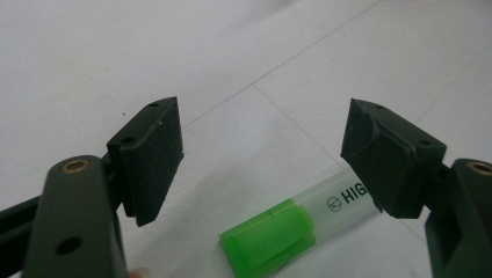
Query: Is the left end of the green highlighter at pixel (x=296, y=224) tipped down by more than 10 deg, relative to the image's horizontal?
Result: yes
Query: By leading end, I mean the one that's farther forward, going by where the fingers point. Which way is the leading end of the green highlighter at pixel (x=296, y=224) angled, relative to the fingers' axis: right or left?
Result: right
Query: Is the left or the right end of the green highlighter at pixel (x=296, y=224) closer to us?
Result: left
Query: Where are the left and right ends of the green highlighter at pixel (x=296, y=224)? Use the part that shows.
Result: (x=229, y=262) and (x=363, y=187)
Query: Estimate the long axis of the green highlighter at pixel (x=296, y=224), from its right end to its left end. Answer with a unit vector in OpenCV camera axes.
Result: [-0.89, 0.38, -0.26]
